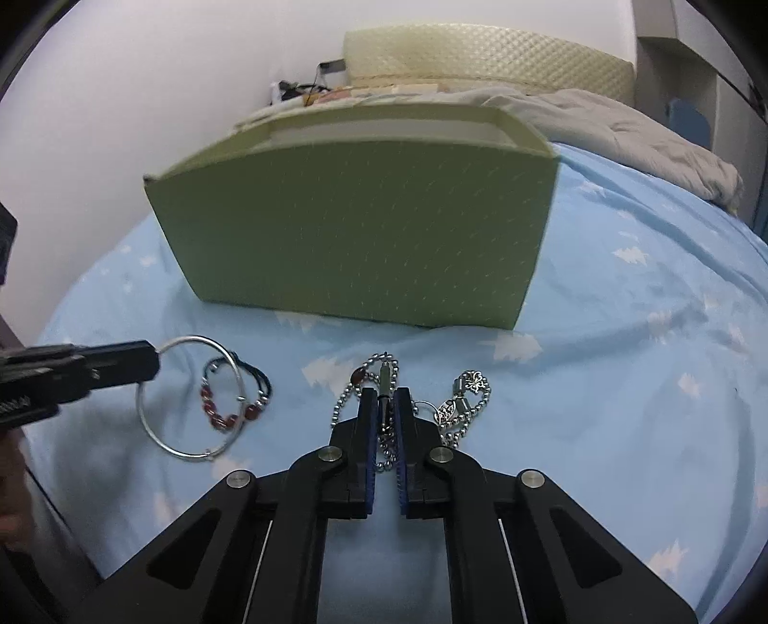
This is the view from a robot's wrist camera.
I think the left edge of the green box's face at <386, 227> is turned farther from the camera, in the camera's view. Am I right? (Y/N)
Y
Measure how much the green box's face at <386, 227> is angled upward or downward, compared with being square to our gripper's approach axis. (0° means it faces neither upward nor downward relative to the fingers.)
31 degrees downward
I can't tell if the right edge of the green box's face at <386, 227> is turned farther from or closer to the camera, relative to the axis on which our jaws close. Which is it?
Closer to the camera
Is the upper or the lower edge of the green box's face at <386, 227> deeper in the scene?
The lower edge
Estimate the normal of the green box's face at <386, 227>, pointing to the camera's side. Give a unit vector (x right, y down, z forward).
[-0.23, 0.67, -0.70]
